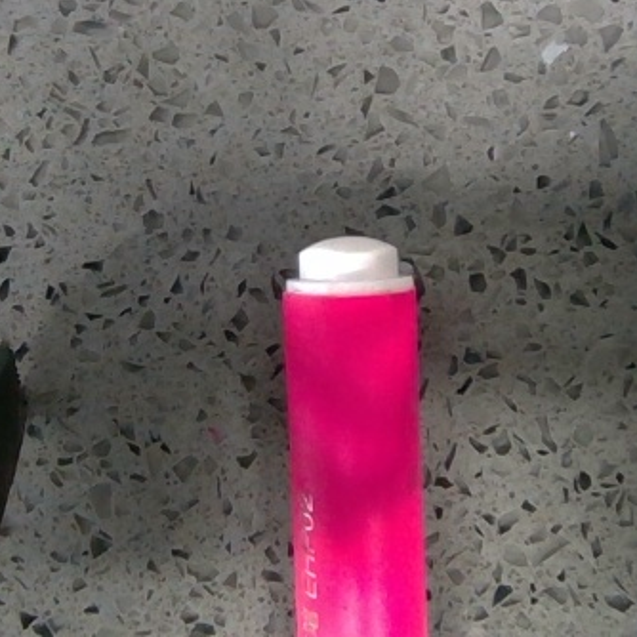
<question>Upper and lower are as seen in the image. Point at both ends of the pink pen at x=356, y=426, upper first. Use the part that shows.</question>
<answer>x=349, y=237 and x=363, y=636</answer>
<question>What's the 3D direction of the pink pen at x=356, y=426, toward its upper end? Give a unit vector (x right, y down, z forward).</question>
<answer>[-0.03, -0.99, -0.16]</answer>
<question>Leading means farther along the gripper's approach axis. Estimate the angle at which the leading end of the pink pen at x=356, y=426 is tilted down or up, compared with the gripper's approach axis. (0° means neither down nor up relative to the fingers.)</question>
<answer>60° up</answer>
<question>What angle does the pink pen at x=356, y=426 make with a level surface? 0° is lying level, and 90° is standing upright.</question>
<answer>4°</answer>
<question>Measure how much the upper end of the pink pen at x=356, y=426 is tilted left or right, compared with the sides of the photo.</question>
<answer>2° left</answer>
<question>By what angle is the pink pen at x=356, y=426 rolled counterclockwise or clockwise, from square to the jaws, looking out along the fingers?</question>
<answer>4° counterclockwise</answer>
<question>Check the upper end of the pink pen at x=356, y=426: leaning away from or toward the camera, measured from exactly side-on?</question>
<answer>Toward</answer>
